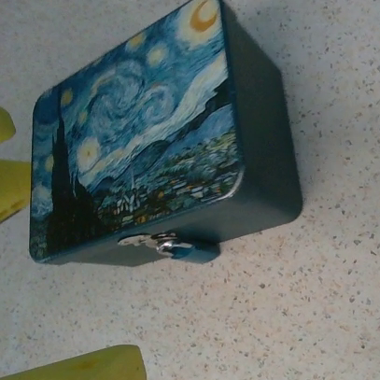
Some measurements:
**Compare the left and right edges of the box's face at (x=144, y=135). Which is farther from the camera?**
the left edge

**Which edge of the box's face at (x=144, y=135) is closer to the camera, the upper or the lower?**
the lower edge

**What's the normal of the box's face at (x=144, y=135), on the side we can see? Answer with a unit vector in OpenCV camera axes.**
x=-0.66, y=-0.24, z=-0.71

